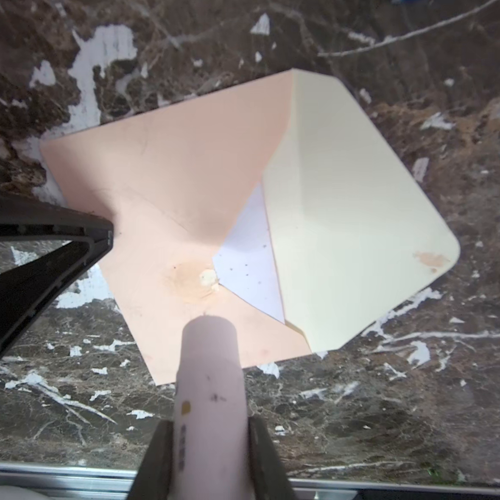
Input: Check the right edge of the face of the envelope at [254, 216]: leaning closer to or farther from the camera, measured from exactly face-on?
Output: Farther
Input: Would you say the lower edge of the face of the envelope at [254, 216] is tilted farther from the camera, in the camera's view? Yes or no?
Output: Yes
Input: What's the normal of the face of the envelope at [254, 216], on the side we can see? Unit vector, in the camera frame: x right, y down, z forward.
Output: (0.15, 0.52, -0.84)
